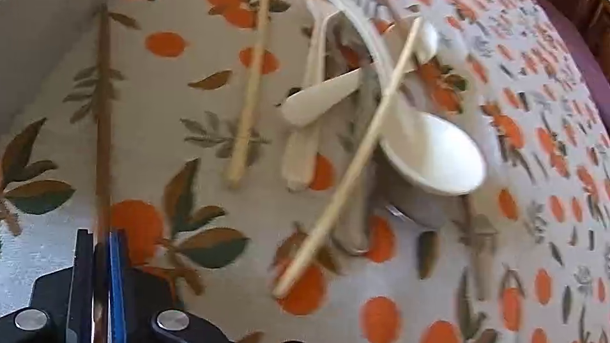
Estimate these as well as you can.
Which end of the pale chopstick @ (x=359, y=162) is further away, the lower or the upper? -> upper
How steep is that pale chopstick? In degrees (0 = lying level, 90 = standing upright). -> 8°
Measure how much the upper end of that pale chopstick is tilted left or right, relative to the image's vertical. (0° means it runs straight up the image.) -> right by 27°
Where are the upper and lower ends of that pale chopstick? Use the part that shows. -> (x=418, y=16) and (x=276, y=297)
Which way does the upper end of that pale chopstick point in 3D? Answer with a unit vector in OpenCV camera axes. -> [0.47, -0.70, 0.54]
